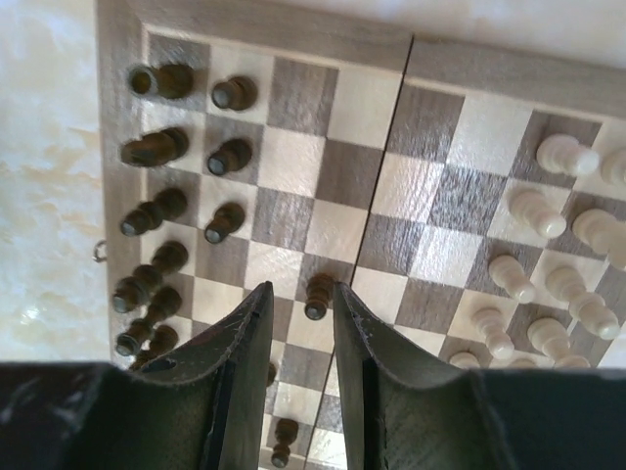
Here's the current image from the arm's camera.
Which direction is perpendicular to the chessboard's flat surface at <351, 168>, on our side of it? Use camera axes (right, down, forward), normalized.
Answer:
[-0.13, 0.37, -0.92]
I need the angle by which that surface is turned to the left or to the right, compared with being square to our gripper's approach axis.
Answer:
to the left by 9 degrees
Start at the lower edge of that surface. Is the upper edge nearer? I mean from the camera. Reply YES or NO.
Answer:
YES
